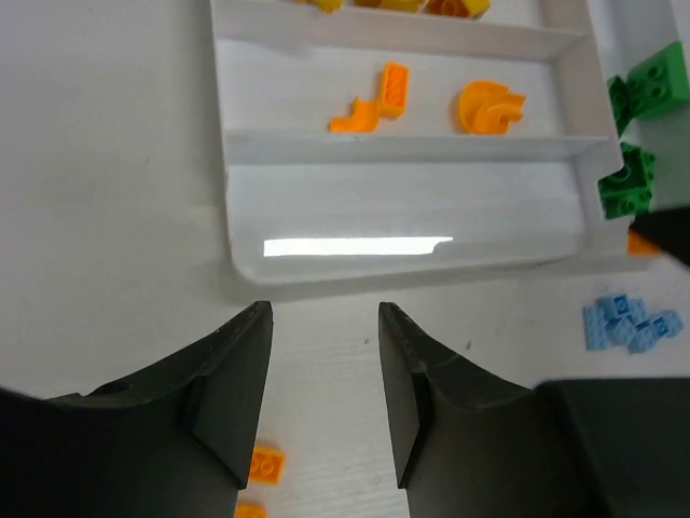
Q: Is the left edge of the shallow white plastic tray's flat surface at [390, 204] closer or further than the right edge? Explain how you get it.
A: Normal (right, down, forward): x=0.28, y=-0.16, z=-0.95
Result: closer
